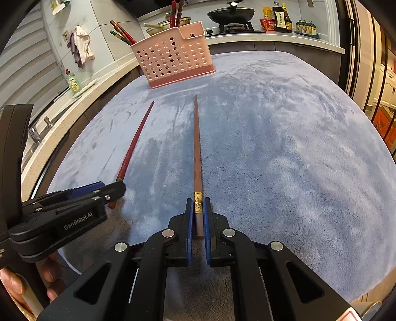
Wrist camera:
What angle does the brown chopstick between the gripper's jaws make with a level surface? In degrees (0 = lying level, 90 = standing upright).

1°

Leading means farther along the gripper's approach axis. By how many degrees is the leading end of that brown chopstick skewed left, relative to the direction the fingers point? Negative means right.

2

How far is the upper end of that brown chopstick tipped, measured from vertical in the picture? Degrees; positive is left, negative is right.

1

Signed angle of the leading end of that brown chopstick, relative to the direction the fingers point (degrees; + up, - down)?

34

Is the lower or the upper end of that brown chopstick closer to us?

lower

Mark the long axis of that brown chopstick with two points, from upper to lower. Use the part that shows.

x=195, y=94 and x=199, y=237

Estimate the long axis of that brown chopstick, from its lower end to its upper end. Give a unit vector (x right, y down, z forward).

x=-0.02, y=-0.74, z=0.68

